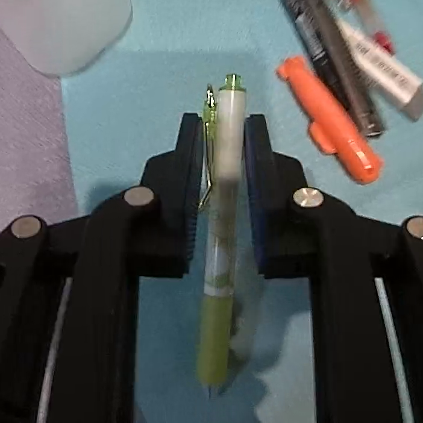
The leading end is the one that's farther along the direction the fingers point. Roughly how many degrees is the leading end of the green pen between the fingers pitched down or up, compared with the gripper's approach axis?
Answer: up by 49°
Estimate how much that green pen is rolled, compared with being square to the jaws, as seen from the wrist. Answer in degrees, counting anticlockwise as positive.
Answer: -5
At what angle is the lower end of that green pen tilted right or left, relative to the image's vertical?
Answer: left by 4°
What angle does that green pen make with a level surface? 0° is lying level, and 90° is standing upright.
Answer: 8°
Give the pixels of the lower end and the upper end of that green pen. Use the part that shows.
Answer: (211,390) and (234,73)
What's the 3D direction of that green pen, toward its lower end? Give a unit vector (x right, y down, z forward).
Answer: (-0.08, 1.00, 0.04)
